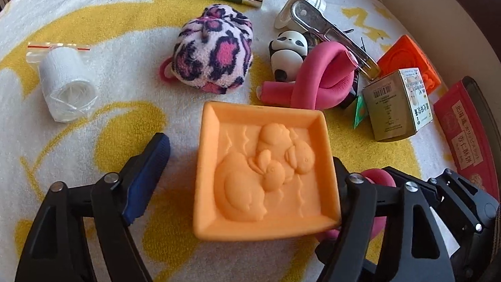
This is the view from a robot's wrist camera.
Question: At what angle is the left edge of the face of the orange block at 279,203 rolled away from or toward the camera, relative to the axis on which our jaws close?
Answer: toward the camera by 9°

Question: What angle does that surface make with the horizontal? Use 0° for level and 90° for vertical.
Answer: 1°

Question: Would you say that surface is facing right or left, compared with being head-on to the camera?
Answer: right

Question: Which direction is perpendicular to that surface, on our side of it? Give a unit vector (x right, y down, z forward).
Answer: (0.24, -0.37, -0.90)

